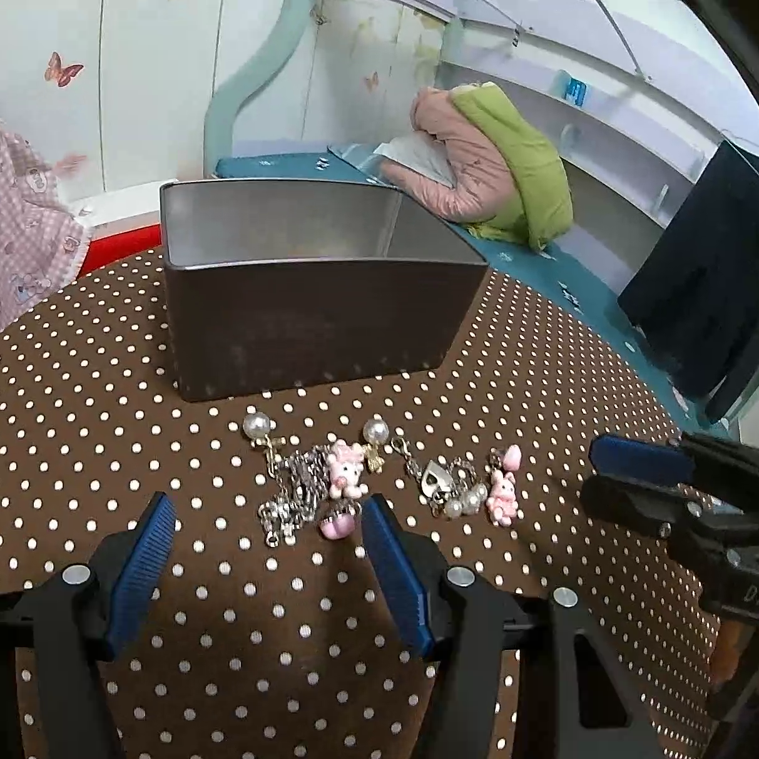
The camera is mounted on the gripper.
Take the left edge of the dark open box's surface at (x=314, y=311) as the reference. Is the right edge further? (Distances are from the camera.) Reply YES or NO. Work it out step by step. Normal (right, down, forward): (0.41, 0.73, -0.55)
Result: YES
